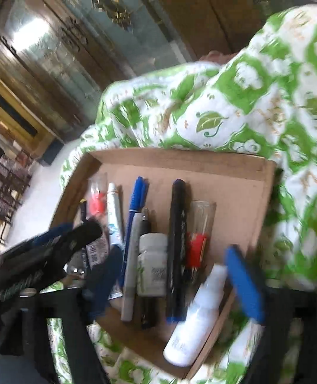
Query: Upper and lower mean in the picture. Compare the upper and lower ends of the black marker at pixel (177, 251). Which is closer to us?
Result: Lower.
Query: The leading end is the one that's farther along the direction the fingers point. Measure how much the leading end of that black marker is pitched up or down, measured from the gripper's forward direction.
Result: Up by 42°.
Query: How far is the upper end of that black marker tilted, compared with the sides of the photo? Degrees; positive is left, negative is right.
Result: -2
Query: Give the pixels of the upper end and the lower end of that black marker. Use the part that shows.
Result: (179, 179) and (175, 323)
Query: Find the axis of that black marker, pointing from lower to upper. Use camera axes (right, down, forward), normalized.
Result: (0.08, -0.82, 0.57)
